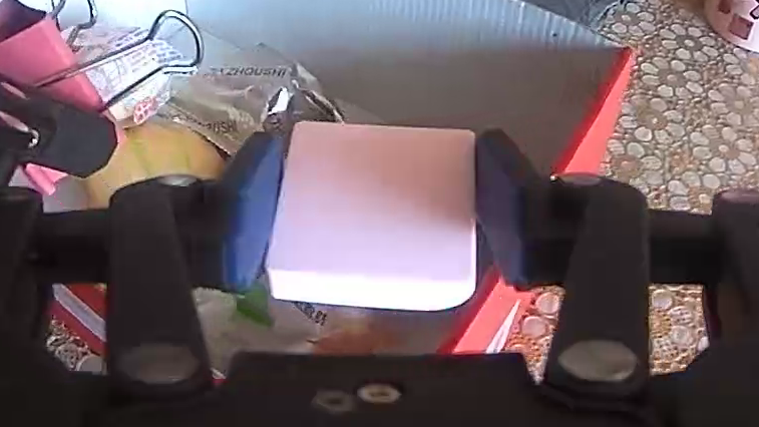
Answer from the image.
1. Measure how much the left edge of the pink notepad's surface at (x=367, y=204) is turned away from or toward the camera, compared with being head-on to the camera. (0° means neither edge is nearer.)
1° toward
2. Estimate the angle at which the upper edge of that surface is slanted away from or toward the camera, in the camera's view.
28° away
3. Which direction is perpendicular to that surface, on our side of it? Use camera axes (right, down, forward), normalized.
x=0.04, y=-0.45, z=-0.89
